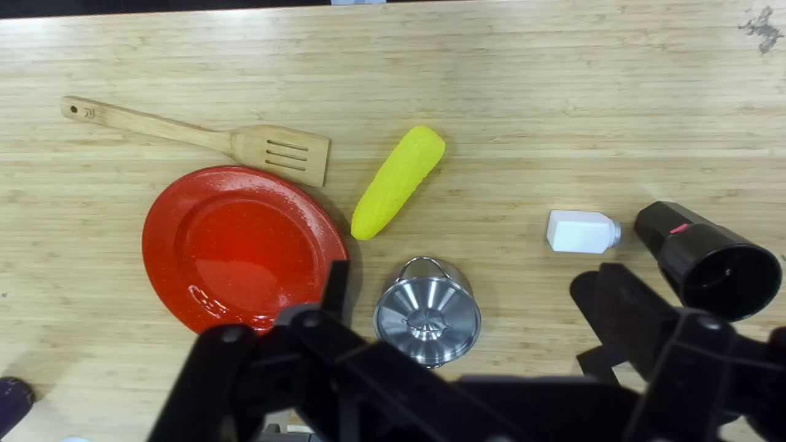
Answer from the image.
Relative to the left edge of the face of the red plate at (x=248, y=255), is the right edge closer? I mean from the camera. Yes.
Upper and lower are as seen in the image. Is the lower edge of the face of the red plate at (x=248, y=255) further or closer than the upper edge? Further.
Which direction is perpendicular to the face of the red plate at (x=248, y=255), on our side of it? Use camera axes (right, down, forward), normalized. x=-0.09, y=0.39, z=-0.91
